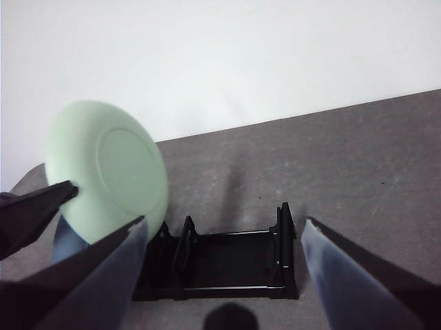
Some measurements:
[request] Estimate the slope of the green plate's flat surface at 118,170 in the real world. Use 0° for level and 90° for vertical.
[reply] 80 deg
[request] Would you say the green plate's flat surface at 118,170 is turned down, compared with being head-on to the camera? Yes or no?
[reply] No
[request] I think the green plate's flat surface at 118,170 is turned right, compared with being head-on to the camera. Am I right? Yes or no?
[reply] Yes
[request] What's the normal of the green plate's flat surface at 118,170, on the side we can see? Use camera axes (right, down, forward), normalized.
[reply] x=0.88, y=-0.26, z=-0.41
